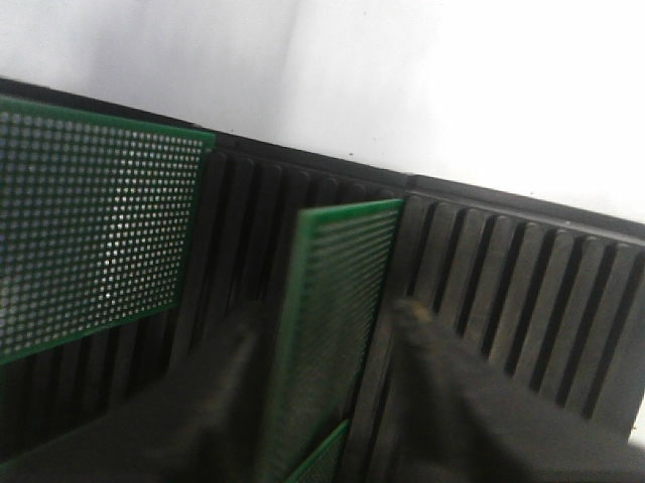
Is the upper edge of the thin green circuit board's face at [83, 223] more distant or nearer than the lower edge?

nearer

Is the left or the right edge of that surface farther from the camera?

the right edge

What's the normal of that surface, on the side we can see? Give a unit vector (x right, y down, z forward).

x=0.90, y=0.26, z=-0.35

